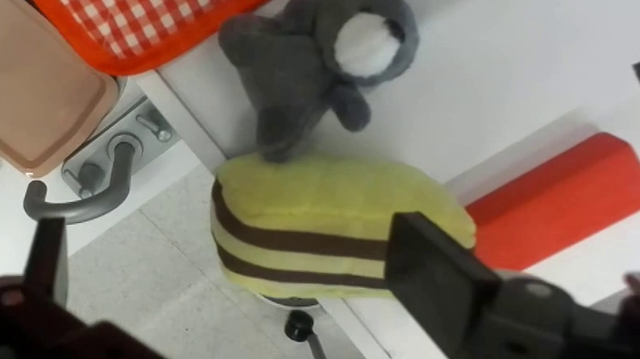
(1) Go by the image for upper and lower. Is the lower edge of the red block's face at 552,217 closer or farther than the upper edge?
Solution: Farther
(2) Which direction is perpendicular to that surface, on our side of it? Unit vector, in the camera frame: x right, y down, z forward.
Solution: [0.03, 0.32, -0.95]
